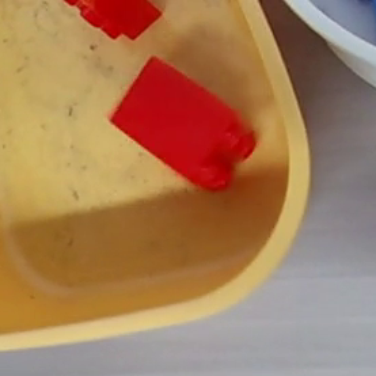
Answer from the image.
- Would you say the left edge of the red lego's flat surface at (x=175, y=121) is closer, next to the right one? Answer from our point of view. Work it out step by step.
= Normal (right, down, forward): [-0.29, -0.08, -0.95]
Result: nope
